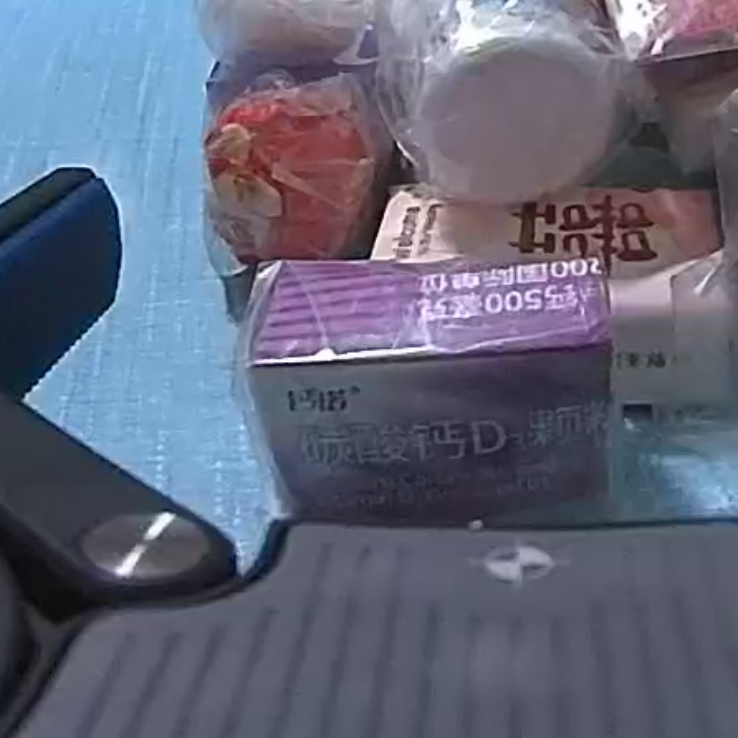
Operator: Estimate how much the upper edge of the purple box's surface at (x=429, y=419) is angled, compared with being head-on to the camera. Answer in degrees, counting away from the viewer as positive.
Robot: -39
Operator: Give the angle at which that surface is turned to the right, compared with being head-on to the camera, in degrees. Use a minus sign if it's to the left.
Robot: -1
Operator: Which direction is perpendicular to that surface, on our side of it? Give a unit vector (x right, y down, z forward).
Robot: (-0.06, 0.60, -0.80)
